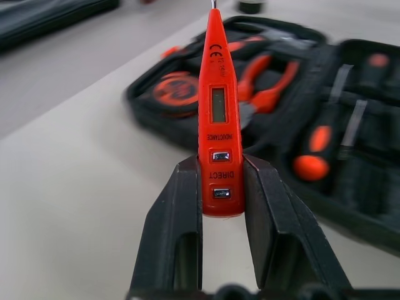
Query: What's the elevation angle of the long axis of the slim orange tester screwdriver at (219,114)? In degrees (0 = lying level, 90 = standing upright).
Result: 23 degrees.
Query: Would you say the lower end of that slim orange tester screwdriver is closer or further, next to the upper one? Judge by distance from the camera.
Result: Closer.
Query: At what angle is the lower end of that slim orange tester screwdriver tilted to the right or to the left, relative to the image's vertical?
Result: 3 degrees right.
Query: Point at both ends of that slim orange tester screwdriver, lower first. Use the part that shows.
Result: (223,217) and (213,0)
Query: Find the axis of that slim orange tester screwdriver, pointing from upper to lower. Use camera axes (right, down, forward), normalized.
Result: x=0.02, y=0.95, z=-0.31
